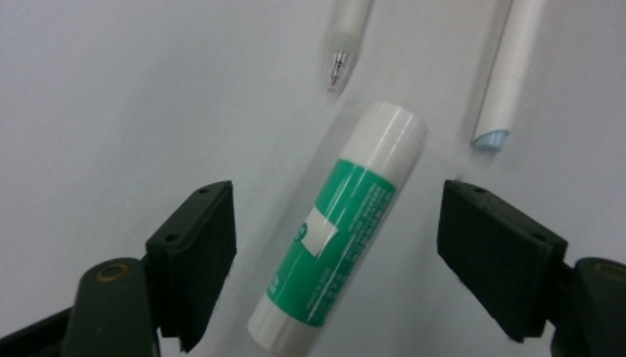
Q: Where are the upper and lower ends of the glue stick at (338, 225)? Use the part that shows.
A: (400, 107) and (270, 352)
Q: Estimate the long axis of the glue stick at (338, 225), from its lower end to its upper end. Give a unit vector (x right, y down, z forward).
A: x=0.47, y=-0.88, z=0.05
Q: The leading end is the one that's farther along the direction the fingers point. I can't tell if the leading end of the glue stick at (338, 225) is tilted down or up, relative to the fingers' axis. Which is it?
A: Up
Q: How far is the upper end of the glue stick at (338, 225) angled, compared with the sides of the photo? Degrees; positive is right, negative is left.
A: 28
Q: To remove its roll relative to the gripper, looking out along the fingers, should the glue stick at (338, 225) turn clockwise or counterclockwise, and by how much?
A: Turn it counterclockwise by 30°
